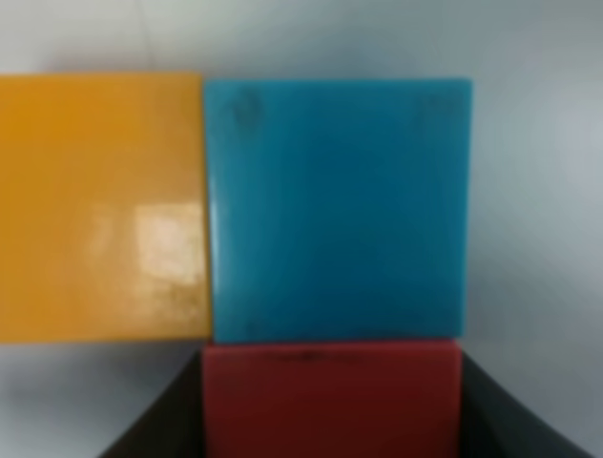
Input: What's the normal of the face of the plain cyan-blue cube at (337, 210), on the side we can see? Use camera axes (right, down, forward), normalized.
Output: x=0.06, y=0.09, z=-0.99
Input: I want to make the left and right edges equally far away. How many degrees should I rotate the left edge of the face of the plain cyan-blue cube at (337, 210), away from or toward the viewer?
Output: Turn it away from the viewer by 7°.
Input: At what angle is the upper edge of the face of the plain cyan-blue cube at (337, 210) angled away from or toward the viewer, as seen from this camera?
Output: Toward the viewer by 3°.
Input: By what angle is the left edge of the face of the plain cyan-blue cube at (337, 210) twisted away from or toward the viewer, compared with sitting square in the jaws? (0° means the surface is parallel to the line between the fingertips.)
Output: Toward the viewer by 1°.
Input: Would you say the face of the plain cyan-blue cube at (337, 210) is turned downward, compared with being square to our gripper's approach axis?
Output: No.
